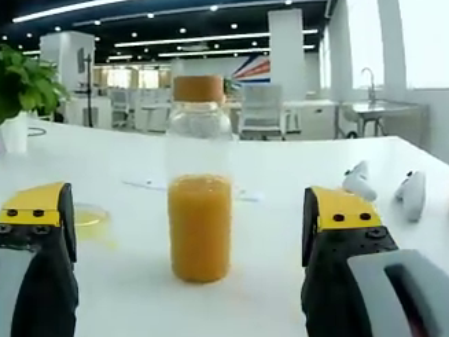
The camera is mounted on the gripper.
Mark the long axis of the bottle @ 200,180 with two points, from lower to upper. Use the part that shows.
204,282 and 195,76
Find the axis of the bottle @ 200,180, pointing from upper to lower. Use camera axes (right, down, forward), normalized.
(0.04, 0.97, 0.25)
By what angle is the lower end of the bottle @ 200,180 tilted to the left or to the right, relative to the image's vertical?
2 deg right.
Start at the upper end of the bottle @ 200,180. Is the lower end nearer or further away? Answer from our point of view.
Further away.
